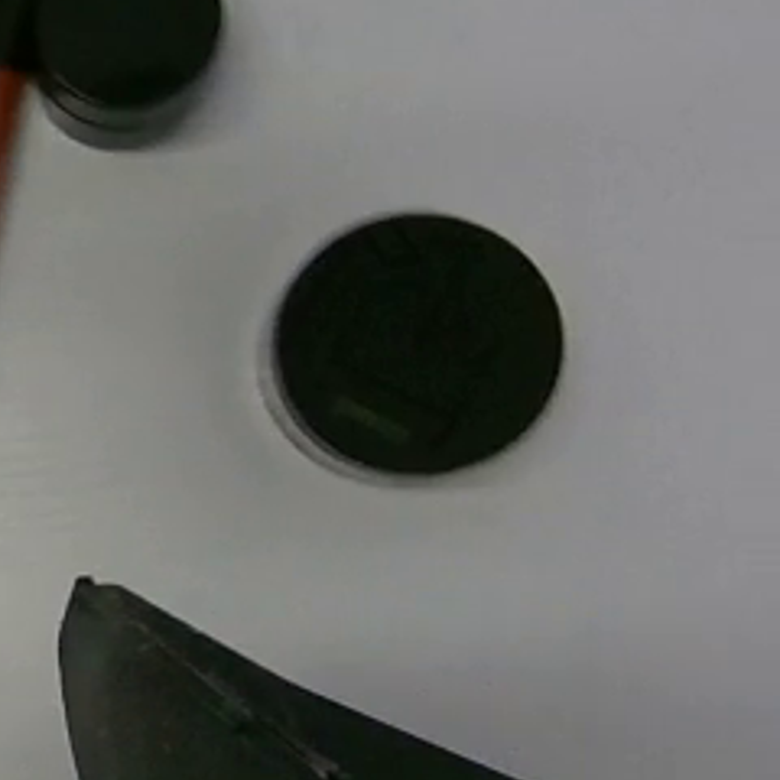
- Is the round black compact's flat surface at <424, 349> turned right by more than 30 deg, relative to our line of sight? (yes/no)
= no
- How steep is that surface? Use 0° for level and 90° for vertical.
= 1 deg
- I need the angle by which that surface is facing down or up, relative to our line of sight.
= 11 deg up
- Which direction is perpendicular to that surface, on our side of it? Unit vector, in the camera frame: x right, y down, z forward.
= (0.26, -0.16, -0.95)
